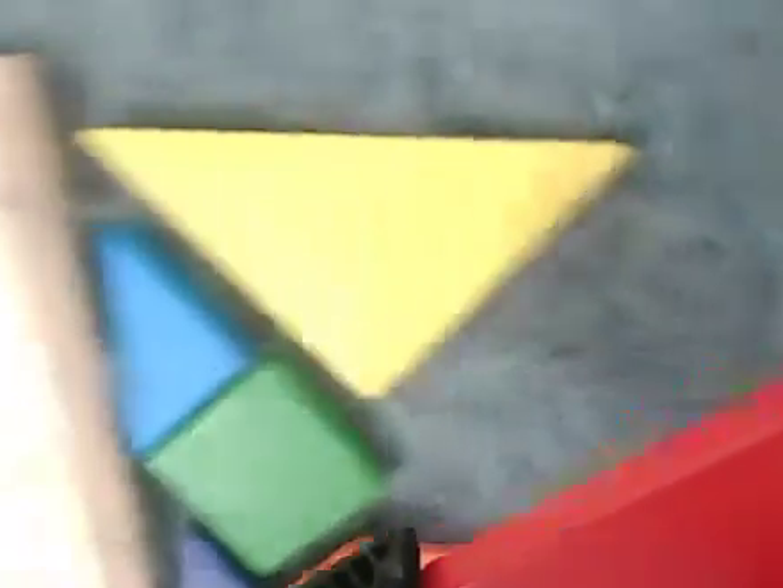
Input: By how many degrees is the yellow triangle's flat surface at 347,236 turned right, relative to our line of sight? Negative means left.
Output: -8
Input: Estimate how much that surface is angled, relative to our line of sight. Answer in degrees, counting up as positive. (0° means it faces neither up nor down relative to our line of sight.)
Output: -7
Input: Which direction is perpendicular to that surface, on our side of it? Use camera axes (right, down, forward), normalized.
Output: x=-0.10, y=0.19, z=-0.98
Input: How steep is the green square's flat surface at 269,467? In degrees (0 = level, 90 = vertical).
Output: 3°
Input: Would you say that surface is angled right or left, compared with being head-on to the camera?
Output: Left
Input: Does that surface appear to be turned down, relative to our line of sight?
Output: Yes
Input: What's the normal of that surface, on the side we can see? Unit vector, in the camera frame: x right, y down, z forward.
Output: x=-0.12, y=0.25, z=-0.96
